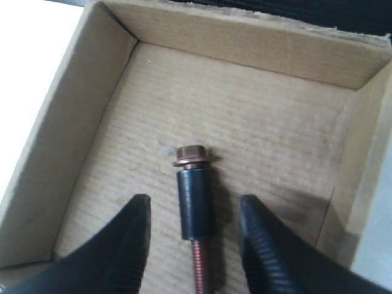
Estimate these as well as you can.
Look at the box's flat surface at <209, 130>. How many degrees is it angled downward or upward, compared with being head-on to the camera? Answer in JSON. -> {"direction": "up", "degrees": 14}
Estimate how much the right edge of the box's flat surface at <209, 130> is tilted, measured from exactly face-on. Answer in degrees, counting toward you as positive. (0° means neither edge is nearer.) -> 16
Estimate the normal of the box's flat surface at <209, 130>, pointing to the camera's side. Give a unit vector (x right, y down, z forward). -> x=-0.30, y=-0.18, z=-0.94
